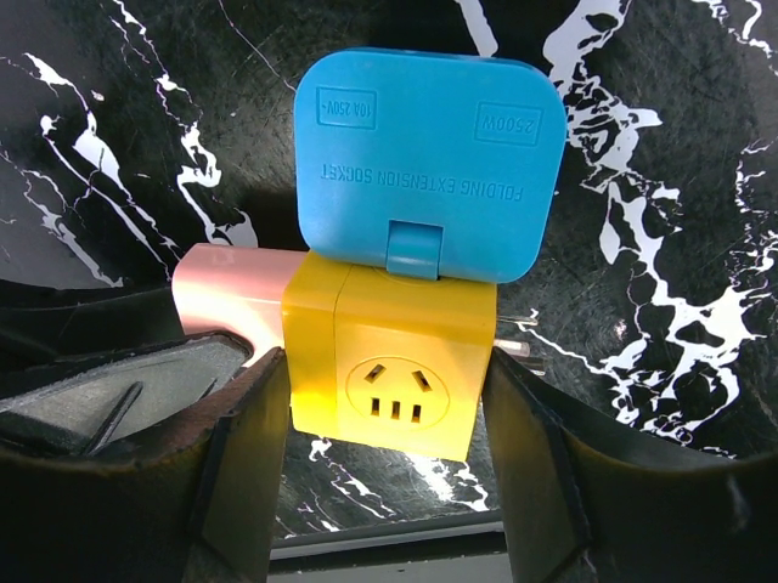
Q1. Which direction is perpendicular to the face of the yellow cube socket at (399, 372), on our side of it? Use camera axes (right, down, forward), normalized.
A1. (-0.18, 0.54, -0.82)

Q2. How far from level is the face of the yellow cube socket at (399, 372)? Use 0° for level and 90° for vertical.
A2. 2°

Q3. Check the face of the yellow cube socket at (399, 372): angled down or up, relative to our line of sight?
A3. down

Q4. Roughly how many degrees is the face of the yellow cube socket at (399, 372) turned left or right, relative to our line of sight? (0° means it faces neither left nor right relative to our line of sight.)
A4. 13° left

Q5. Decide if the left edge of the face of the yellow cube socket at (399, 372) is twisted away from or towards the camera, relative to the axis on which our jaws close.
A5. away

